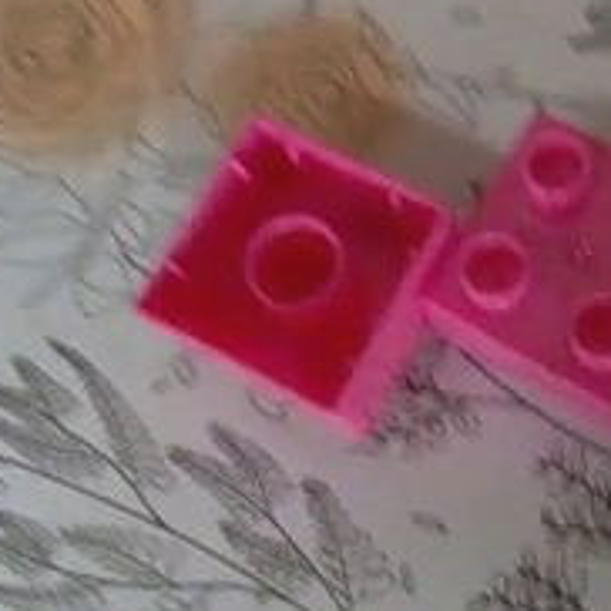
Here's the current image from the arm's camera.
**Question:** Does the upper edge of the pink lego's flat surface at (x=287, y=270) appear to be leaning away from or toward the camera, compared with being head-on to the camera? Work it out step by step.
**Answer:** Normal (right, down, forward): (-0.15, -0.33, -0.93)
Result: away

